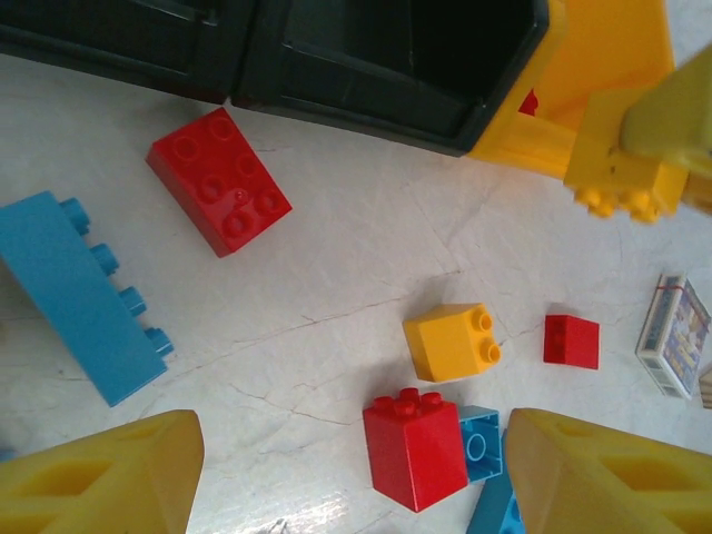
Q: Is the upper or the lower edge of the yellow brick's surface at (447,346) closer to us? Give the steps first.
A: Normal (right, down, forward): [-0.25, 0.11, -0.96]
Result: Upper
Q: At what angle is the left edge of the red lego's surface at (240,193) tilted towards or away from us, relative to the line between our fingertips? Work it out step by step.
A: Normal (right, down, forward): [0.53, -0.05, -0.84]
Line between the fingertips: [1.00, -0.01, 0.01]
Result: Towards by 32 degrees
